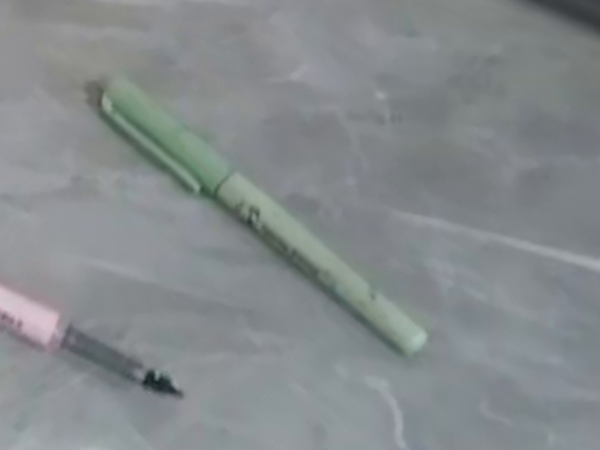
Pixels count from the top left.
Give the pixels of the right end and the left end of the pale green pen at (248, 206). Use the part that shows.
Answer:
(424, 345) and (93, 84)
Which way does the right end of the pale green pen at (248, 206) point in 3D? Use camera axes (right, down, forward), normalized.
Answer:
(0.77, 0.62, -0.16)
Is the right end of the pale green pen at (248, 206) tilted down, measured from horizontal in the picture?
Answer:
yes
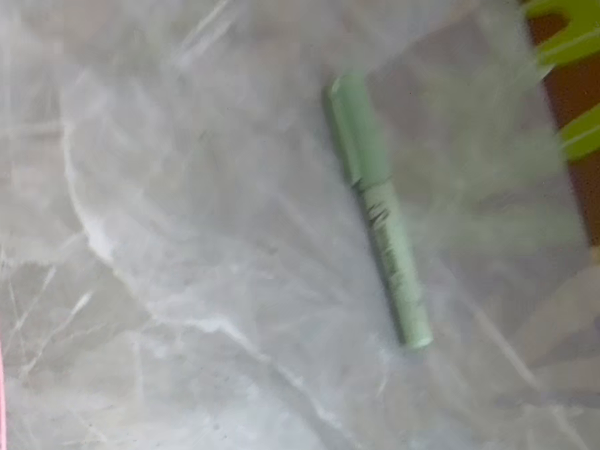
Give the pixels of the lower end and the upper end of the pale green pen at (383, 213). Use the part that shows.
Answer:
(423, 348) and (341, 75)
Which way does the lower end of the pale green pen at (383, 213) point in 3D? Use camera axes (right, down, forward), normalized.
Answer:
(0.33, 0.94, -0.13)
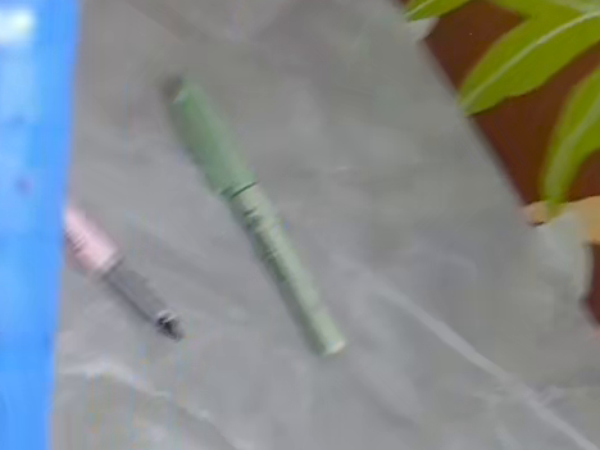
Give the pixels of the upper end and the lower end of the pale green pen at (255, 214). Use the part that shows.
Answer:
(175, 82) and (337, 351)
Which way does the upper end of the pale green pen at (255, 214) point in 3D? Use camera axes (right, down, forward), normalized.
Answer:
(-0.52, -0.85, 0.09)
